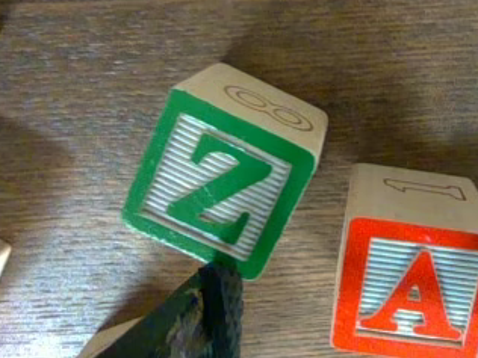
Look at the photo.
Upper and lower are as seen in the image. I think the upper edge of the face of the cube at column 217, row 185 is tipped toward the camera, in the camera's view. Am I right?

yes

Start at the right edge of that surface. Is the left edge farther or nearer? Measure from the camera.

farther

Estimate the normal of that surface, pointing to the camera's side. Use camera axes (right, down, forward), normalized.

x=-0.25, y=0.34, z=-0.91

